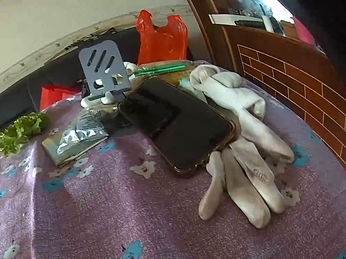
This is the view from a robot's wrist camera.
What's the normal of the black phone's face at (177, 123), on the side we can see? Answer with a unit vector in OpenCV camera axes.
(-0.40, -0.61, -0.68)
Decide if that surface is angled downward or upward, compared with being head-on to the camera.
up
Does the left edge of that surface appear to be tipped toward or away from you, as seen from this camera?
away
